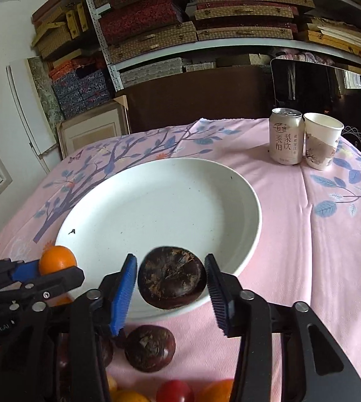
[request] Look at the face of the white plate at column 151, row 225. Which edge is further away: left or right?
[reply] the left edge
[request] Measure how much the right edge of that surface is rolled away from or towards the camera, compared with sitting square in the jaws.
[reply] 13 deg towards the camera
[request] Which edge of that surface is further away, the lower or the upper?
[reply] the upper edge
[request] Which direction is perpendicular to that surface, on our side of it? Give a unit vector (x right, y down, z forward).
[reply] x=-0.19, y=-0.74, z=-0.64
